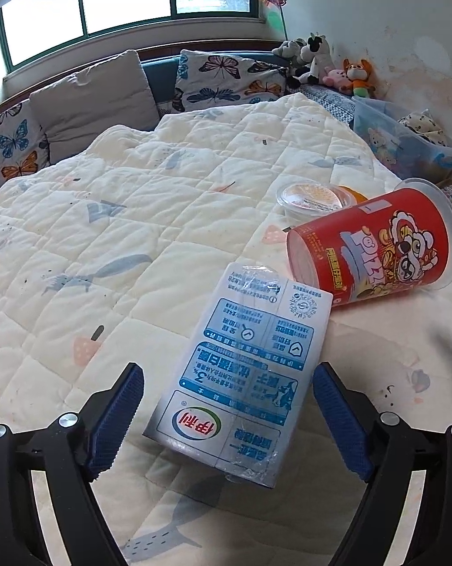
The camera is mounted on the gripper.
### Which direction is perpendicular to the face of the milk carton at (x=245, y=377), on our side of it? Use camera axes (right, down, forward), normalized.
x=-0.01, y=-0.54, z=-0.84

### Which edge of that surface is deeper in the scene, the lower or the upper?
the upper edge

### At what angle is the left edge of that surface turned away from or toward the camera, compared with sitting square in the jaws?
away from the camera by 1°

